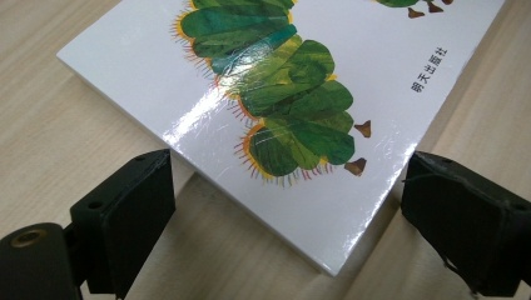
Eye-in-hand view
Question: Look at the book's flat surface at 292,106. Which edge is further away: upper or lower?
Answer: upper

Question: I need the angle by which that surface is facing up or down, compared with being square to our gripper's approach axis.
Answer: up by 35°

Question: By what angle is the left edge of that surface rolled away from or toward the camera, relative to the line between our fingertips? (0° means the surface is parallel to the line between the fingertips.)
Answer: toward by 1°

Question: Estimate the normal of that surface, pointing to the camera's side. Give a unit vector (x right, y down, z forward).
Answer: x=0.01, y=-0.30, z=-0.95

